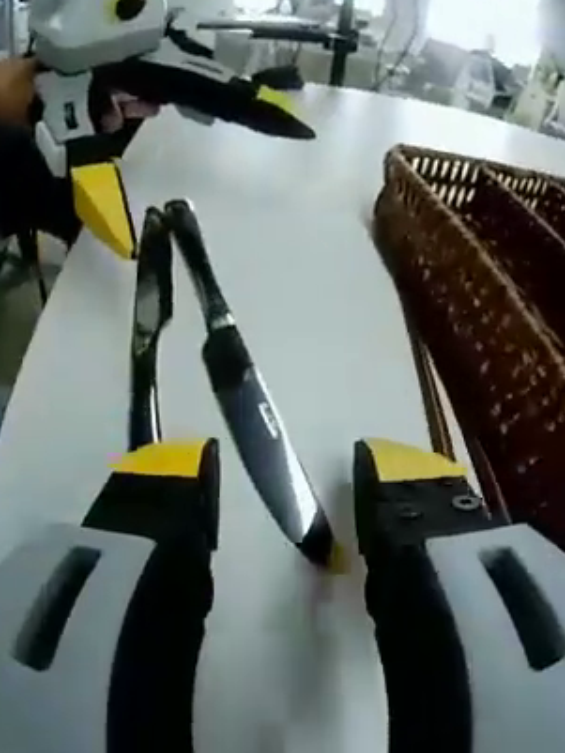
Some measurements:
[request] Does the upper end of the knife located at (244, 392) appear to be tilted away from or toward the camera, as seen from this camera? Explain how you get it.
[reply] Ends: upper (177, 199); lower (324, 577)
Axis, lower to upper (right, down, forward): [-0.36, -0.77, 0.53]
Result: Away
